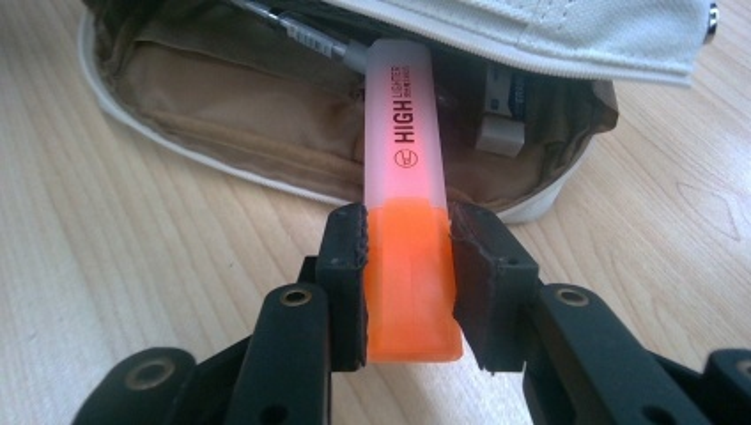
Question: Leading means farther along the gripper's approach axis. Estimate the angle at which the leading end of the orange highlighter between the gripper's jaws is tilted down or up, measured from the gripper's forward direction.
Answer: Up by 41 degrees.

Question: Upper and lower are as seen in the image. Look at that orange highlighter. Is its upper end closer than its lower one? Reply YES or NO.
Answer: NO

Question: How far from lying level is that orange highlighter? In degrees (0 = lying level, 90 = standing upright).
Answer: 7 degrees.

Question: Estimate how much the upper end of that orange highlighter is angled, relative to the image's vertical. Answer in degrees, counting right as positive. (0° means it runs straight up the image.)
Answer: -2

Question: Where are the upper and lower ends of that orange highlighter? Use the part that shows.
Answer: (400, 38) and (411, 361)

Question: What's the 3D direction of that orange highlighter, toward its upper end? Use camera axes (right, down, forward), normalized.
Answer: [0.01, -0.85, 0.52]

